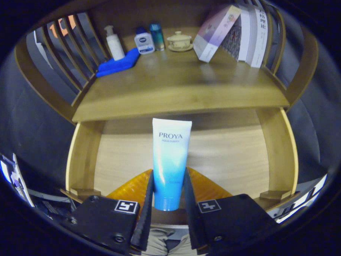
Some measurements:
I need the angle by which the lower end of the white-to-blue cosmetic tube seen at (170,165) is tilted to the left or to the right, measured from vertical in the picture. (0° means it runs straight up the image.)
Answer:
to the left by 7 degrees
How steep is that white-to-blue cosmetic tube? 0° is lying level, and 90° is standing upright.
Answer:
22 degrees
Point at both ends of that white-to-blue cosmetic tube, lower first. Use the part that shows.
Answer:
(164,210) and (176,119)
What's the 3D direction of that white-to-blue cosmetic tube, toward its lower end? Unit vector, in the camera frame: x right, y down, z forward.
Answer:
[-0.10, 0.99, -0.07]
